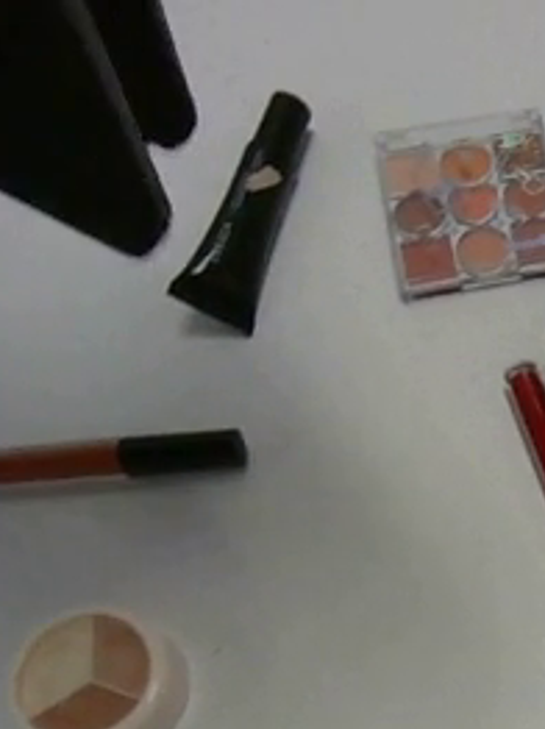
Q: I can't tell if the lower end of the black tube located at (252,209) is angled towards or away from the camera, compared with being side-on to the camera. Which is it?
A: towards the camera
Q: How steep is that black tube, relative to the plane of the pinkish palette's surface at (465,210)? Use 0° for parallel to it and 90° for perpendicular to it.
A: 2 degrees
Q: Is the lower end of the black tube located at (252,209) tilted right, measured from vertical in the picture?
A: no
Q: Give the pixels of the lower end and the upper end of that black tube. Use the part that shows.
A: (209,317) and (297,97)
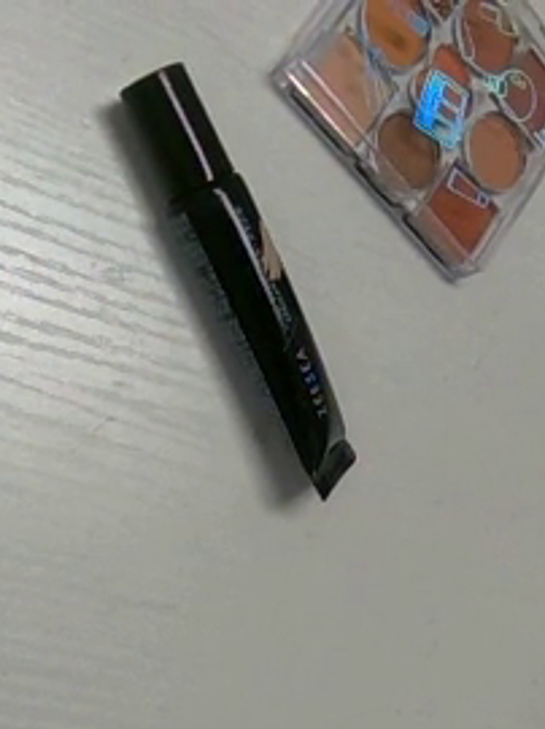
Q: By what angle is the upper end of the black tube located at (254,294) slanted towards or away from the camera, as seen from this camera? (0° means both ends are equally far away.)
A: 2 degrees towards the camera
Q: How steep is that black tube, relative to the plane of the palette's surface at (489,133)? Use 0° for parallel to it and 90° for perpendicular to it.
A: 1 degree
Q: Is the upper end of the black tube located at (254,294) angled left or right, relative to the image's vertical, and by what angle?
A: 25 degrees left
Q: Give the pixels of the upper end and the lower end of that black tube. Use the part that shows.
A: (150,75) and (346,487)
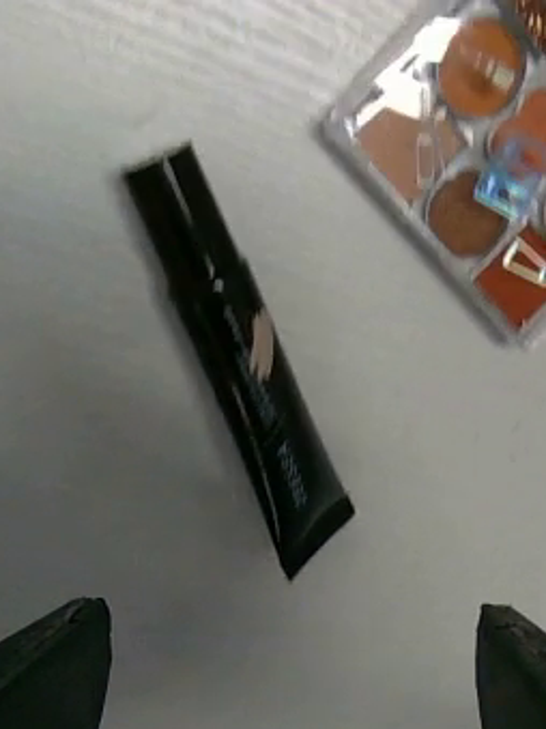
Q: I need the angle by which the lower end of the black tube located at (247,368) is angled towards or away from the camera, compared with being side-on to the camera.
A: 18 degrees away from the camera
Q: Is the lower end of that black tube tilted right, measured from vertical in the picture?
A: yes
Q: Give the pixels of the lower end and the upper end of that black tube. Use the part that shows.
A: (330,561) and (156,157)
